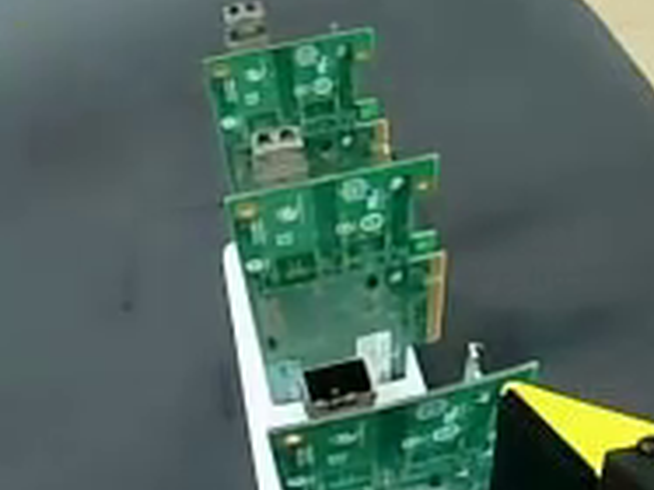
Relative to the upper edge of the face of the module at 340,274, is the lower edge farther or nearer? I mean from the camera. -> Farther
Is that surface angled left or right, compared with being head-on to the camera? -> Right
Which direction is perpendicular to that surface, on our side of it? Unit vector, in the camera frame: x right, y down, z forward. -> (0.20, 0.72, -0.66)
